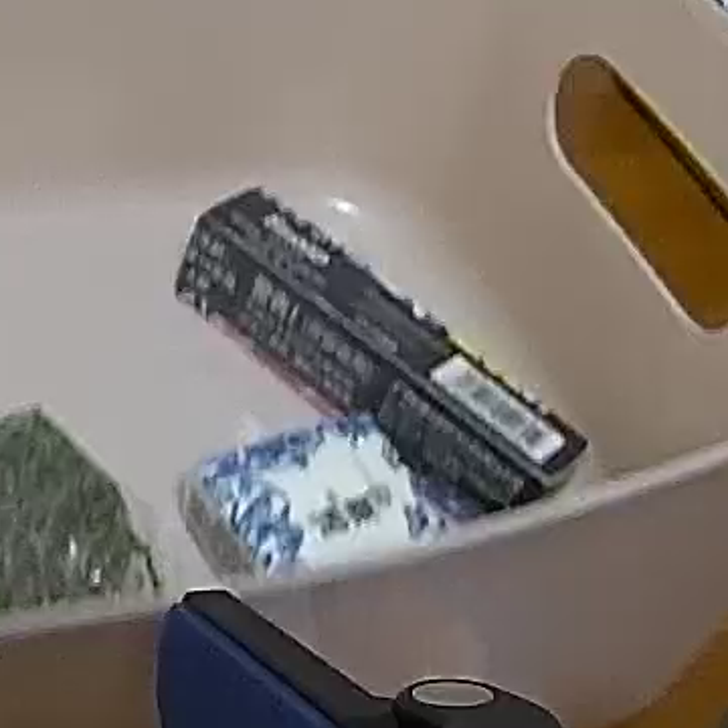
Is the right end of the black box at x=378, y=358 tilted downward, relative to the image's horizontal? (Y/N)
Y
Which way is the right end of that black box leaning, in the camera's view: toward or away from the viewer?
Toward the viewer
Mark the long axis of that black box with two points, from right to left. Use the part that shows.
x=557, y=496 and x=195, y=223
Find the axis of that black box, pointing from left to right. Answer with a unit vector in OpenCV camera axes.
[0.73, 0.54, -0.42]
